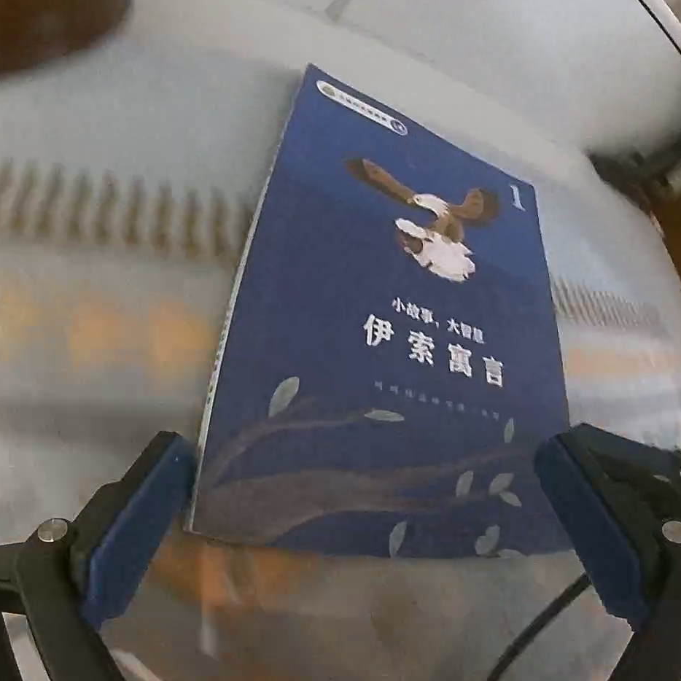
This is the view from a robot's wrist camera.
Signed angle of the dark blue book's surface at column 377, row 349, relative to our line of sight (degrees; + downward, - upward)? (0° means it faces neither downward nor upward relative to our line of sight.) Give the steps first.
Normal (right, down, forward): [0.44, -0.37, -0.82]
Result: -24

